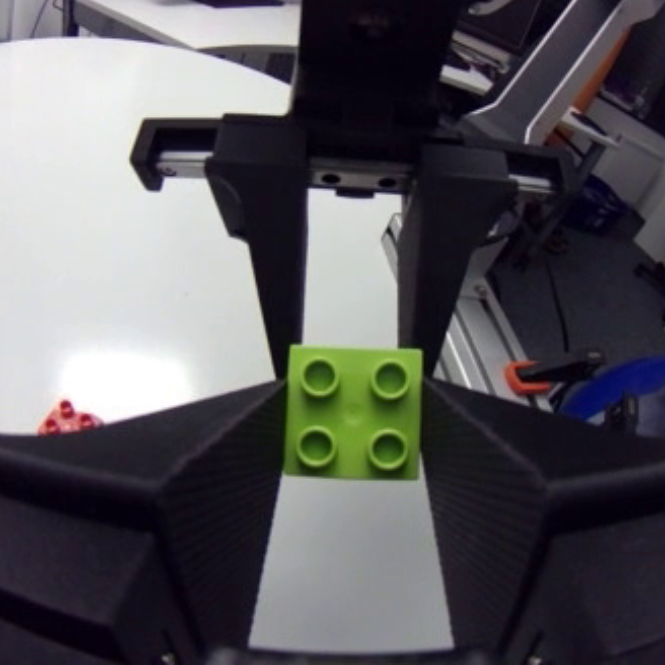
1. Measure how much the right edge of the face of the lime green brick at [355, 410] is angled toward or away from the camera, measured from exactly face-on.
1° toward the camera
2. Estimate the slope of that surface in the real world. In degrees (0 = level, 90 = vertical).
38°
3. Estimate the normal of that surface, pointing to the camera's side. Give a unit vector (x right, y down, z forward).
x=-0.06, y=-0.15, z=-0.99
